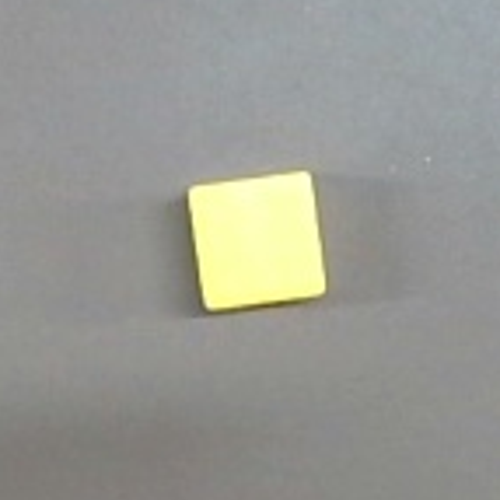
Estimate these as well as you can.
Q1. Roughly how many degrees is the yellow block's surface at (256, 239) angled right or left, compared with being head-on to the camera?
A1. 4 degrees left

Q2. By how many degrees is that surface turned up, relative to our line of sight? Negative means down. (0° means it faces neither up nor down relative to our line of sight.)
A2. 1

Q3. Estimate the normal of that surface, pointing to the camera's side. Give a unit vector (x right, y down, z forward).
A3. [-0.07, 0.00, -1.00]

